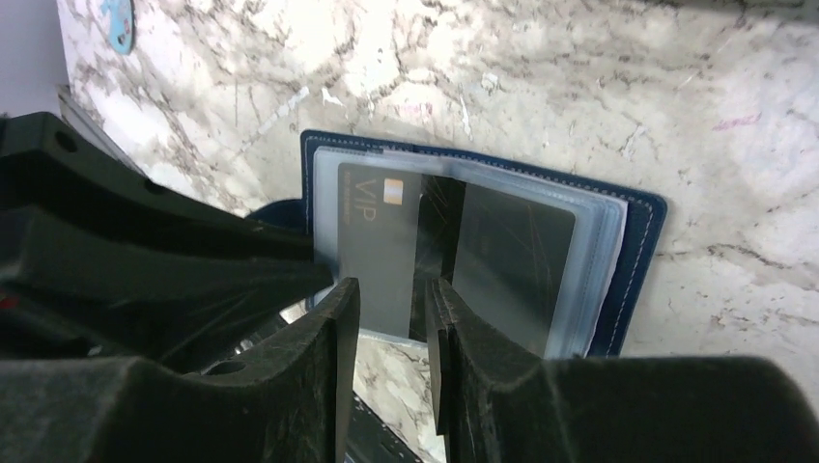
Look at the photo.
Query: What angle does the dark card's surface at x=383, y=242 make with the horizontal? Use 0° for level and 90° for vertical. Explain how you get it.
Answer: Normal (right, down, forward): x=-0.29, y=0.38, z=-0.88
Up: x=-0.64, y=0.24, z=-0.73
Result: 23 deg
